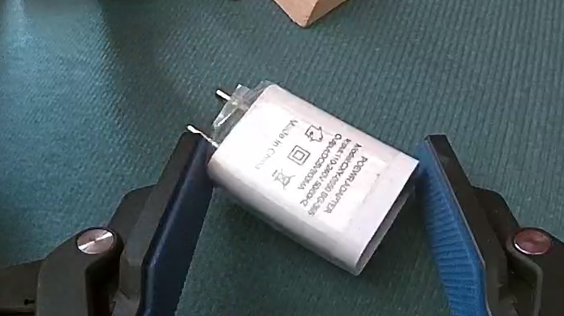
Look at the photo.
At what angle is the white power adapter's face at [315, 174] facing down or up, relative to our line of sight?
Up by 19°
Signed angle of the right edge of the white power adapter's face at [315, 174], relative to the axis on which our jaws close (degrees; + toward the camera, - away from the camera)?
5
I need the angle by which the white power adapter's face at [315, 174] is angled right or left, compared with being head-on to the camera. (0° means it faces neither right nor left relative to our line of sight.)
Left by 4°
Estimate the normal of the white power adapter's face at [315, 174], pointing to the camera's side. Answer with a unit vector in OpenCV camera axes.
(-0.13, -0.35, -0.93)
